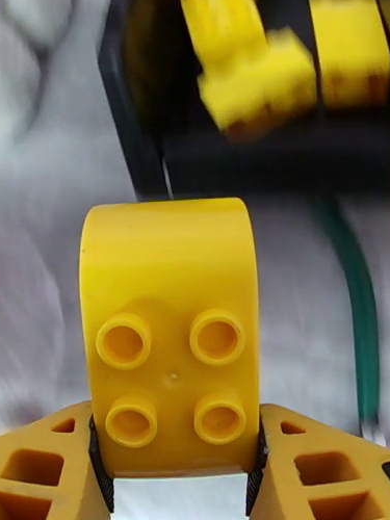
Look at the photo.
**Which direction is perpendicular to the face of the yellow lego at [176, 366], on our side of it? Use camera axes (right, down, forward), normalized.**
(0.06, 0.05, -1.00)

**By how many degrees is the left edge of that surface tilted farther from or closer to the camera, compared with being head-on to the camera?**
closer to the camera by 1 deg

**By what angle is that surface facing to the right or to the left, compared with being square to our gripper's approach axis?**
to the right by 1 deg

